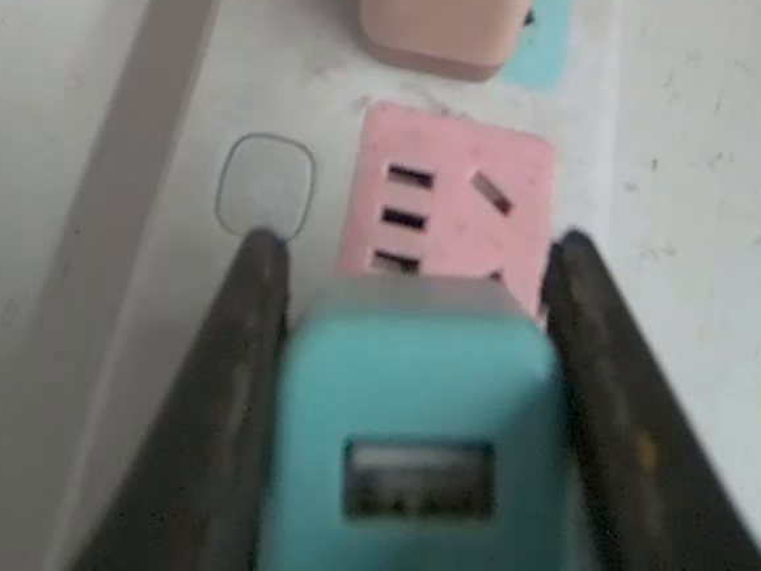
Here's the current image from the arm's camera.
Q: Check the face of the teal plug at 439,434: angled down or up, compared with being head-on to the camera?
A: down
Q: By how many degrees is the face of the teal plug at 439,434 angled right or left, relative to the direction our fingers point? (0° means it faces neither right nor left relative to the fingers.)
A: right by 2°
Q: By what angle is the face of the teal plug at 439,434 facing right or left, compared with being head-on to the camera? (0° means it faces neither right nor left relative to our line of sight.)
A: right by 4°
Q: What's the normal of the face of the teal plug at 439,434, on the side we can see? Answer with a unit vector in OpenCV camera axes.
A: (0.00, 0.22, -0.98)
